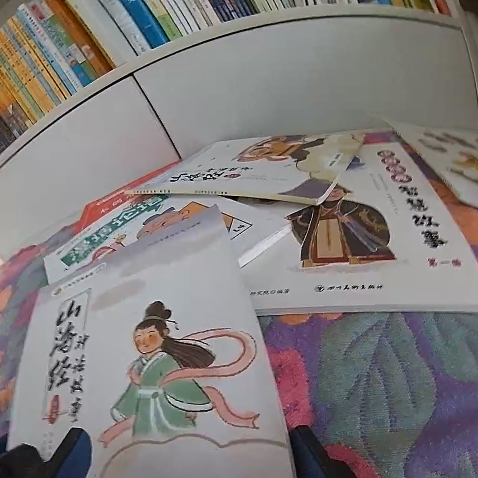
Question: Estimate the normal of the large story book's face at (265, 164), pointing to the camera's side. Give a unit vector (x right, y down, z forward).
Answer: x=-0.28, y=-0.81, z=-0.52

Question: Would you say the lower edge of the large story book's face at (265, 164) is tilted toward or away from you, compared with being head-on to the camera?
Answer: toward

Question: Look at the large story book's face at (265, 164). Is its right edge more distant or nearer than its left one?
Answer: nearer

